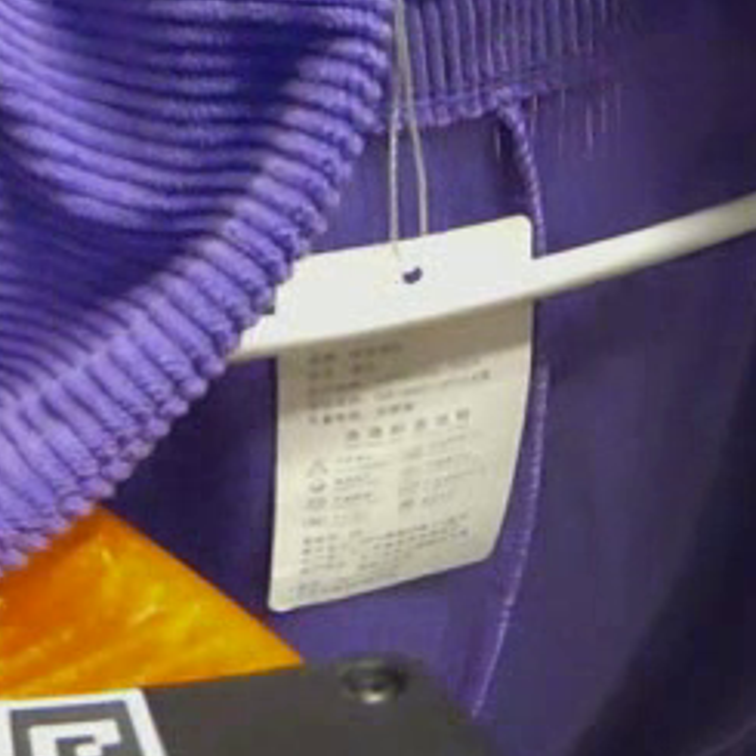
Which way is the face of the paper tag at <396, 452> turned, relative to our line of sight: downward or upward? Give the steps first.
Normal (right, down, forward): [0.42, 0.38, -0.83]
Result: Downward
